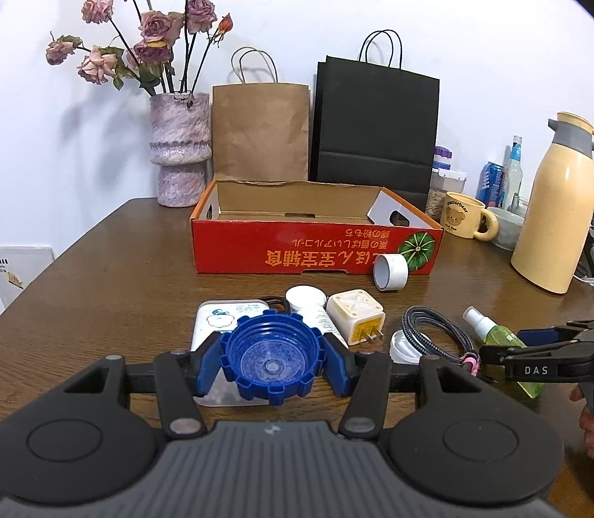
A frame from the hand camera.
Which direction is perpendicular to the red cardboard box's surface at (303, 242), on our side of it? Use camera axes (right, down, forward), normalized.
[0.13, 0.50, -0.86]
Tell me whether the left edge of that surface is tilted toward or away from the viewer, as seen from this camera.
toward the viewer
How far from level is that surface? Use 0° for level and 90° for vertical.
87°
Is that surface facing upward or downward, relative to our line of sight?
downward
